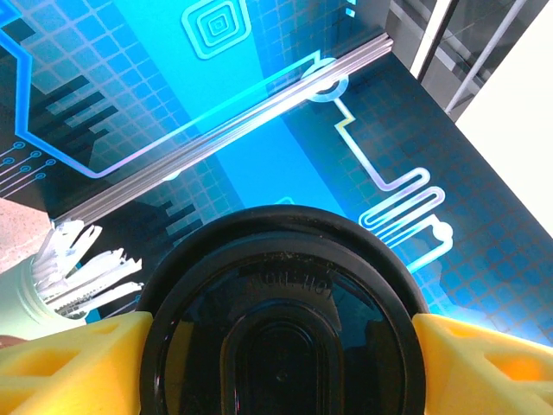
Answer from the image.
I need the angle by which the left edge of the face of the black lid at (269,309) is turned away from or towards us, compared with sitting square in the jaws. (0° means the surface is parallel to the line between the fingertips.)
2 degrees towards
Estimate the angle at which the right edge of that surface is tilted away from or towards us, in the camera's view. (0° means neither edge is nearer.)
0 degrees
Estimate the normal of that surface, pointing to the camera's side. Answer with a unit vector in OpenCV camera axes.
[0.02, -0.10, -0.99]
